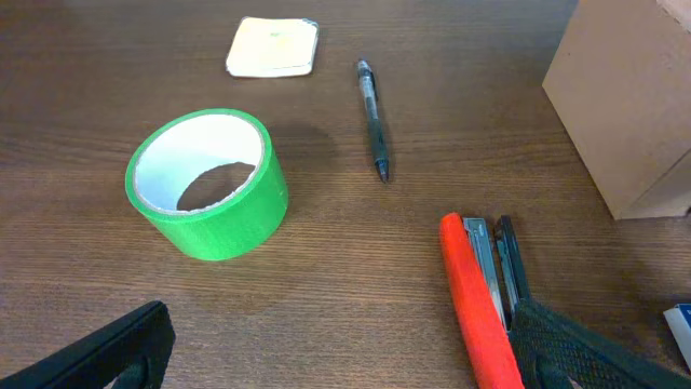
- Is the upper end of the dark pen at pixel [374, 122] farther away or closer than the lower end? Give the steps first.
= Ends: upper [362, 59]; lower [384, 182]
Axis, lower to upper (right, down, forward): (-0.07, -0.81, 0.58)
Result: Farther away.
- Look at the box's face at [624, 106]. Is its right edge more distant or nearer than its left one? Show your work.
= Normal (right, down, forward): (-1.00, 0.08, 0.04)
Result: Nearer.
